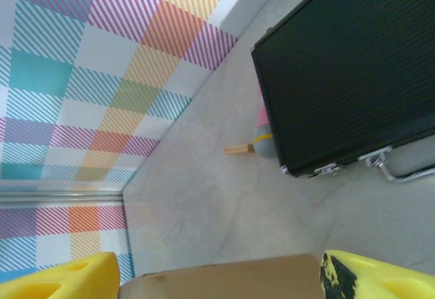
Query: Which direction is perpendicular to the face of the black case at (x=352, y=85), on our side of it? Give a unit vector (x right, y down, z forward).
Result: x=-0.77, y=-0.09, z=-0.64
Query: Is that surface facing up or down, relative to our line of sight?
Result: up
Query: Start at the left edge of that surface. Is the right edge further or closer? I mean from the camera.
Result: closer
